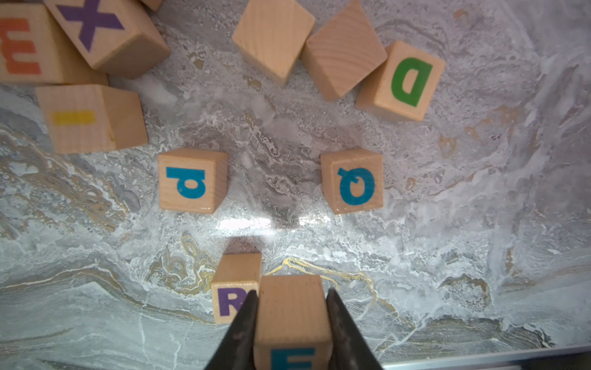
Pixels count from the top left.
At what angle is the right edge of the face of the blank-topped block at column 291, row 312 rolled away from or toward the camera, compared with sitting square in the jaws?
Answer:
Away from the camera by 2 degrees
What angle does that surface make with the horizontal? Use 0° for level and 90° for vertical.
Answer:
86 degrees
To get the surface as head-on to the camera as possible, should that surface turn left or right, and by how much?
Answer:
Turn it left by 2 degrees
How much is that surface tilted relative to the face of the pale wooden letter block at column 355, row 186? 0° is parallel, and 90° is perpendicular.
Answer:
86 degrees
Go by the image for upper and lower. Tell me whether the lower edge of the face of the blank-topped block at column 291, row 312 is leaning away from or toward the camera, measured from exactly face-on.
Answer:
Toward the camera
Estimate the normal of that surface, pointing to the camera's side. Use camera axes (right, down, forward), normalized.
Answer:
[0.03, -0.94, -0.33]
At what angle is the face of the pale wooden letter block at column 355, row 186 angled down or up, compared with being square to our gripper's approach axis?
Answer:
Up by 12 degrees
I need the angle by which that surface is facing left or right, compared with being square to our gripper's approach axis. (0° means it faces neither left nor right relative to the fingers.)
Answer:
Right by 3 degrees
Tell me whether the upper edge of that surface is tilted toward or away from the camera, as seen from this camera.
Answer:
Toward the camera
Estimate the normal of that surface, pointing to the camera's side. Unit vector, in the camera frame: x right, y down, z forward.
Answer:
[0.07, 0.26, -0.96]
